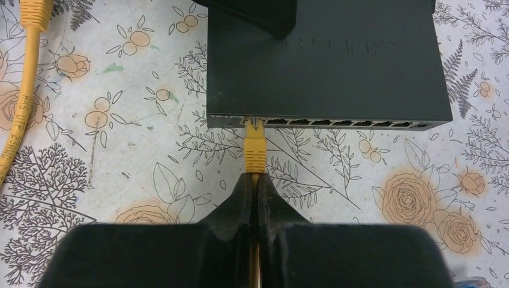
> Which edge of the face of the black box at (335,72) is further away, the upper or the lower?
Upper.
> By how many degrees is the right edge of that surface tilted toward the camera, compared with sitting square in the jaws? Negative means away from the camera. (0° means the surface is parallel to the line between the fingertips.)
-9
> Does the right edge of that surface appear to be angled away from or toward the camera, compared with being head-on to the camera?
Away.
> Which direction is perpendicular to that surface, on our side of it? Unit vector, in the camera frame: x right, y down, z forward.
x=0.14, y=-0.19, z=-0.97
